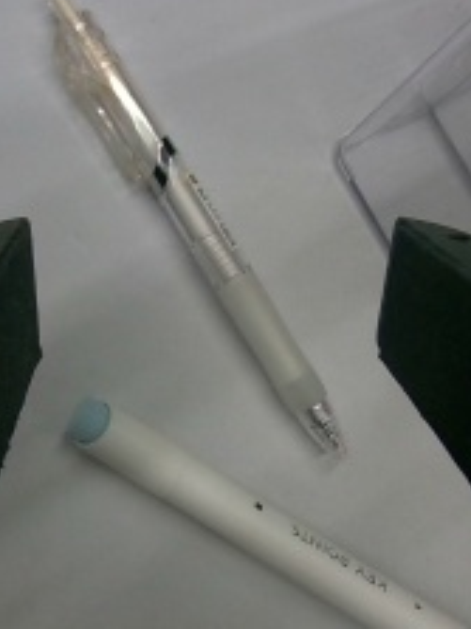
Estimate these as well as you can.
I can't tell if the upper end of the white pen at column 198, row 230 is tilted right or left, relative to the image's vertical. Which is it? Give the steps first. Ends: upper column 42, row 1; lower column 346, row 450
Result: Left.
